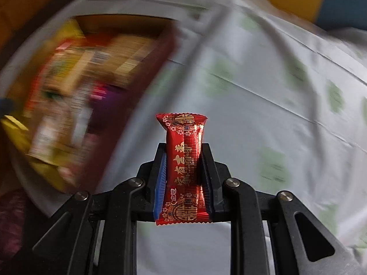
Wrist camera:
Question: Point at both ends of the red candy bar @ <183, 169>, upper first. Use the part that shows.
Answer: <183, 113> and <183, 224>

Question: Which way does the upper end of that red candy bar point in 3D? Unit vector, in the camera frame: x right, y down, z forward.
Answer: (0.00, -0.99, 0.15)

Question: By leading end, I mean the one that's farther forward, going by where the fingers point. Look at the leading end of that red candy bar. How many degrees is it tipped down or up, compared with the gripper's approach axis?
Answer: 55° up

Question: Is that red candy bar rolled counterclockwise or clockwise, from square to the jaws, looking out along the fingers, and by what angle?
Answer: 0°

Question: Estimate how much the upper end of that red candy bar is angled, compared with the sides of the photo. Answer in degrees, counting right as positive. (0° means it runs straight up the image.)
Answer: 0

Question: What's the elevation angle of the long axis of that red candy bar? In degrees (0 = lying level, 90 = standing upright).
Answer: 12°

